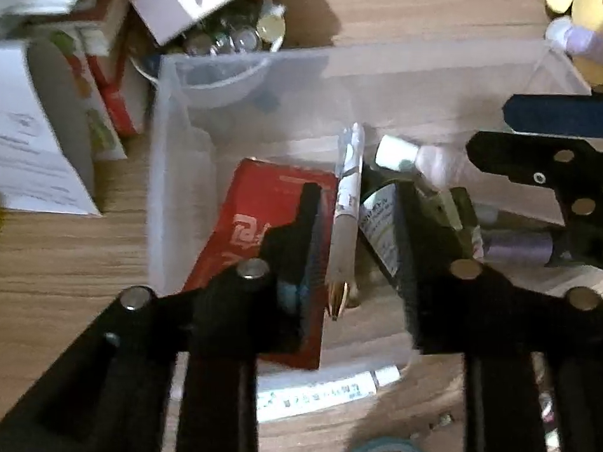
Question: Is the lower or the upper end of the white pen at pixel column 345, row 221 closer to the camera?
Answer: Lower

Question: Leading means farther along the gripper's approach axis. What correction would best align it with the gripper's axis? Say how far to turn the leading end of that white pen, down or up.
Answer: Turn it down by 10 deg

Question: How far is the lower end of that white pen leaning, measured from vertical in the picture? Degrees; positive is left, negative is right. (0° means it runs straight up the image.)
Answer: 5

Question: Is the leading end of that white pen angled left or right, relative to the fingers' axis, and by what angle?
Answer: Right by 2 deg

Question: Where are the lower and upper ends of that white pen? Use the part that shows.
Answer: column 337, row 319 and column 353, row 122

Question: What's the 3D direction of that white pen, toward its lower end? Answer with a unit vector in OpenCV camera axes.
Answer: [-0.15, 0.70, -0.70]

